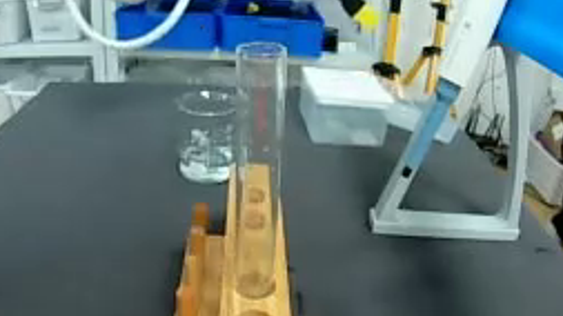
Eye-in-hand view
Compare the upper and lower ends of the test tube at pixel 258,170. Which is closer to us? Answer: The upper end.
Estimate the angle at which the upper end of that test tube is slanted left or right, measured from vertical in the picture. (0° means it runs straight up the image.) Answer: 1 degree right.
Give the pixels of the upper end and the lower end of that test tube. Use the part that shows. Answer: 260,43 and 254,297
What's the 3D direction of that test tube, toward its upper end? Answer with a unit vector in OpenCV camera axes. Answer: x=0.04, y=-0.91, z=-0.41
